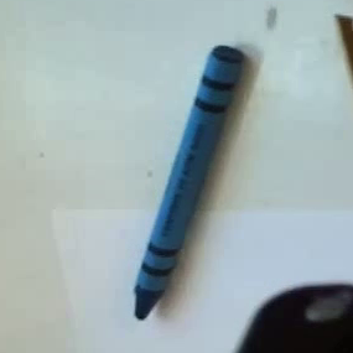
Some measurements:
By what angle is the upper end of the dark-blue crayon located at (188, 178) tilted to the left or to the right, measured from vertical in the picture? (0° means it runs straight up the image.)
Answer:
right by 18 deg
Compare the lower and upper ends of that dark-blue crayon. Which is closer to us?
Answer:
upper
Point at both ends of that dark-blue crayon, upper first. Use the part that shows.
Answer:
(232, 45) and (141, 320)
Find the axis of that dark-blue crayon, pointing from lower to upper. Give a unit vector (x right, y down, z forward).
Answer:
(0.23, -0.84, -0.50)
